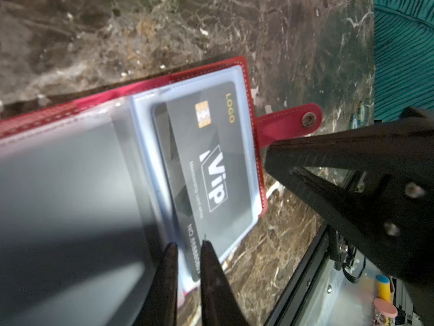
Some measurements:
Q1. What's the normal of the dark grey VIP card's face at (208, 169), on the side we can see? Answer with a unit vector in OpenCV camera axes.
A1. [0.74, 0.14, -0.66]

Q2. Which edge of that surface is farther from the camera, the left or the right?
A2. The right edge.

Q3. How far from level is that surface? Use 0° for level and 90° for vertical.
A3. 1°.

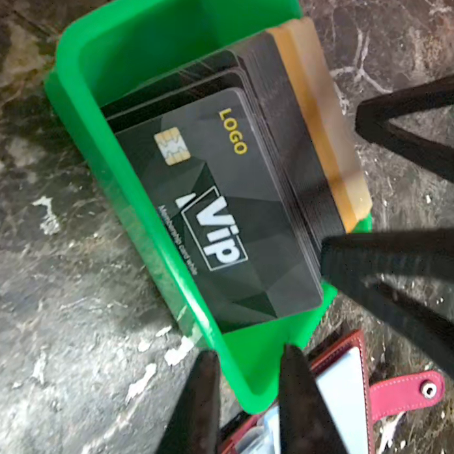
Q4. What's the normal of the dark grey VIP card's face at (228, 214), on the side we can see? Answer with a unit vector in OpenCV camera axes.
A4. [-0.07, 0.51, -0.86]

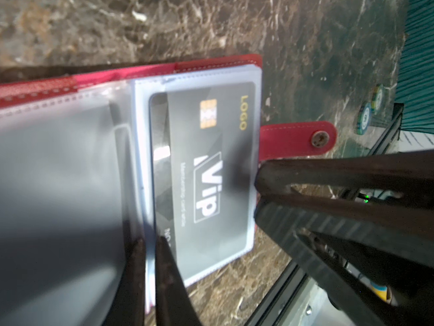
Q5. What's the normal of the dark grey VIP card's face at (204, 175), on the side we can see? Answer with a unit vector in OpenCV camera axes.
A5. [0.68, 0.32, -0.66]

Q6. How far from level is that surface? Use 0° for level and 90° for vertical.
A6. 8°.

